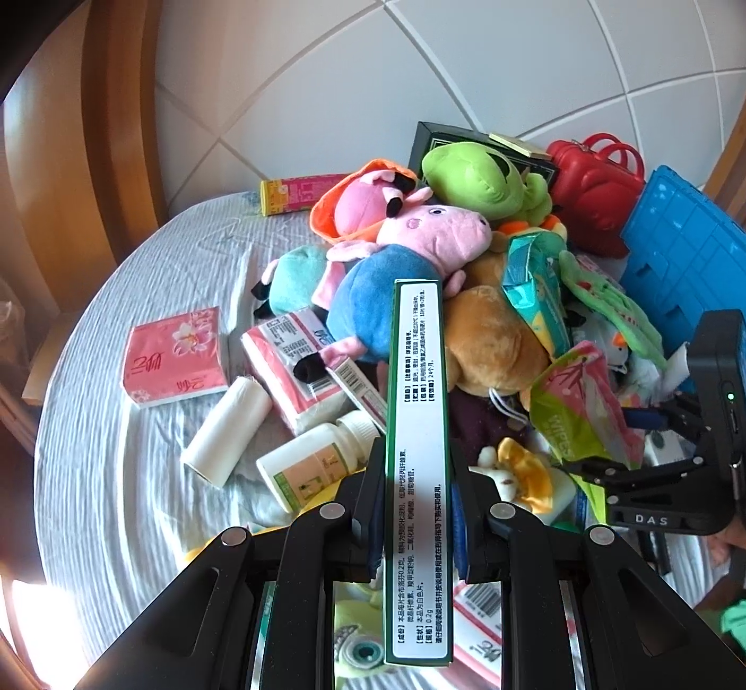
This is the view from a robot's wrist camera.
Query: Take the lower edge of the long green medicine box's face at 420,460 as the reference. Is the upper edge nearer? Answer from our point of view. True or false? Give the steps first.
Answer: Normal (right, down, forward): [-0.15, -0.57, -0.81]
Result: False
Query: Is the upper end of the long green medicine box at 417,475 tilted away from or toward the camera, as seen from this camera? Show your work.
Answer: Ends: upper 417,278; lower 417,666
Axis, lower to upper (right, down, forward): [0.07, -0.82, 0.57]
Result: Away from the camera
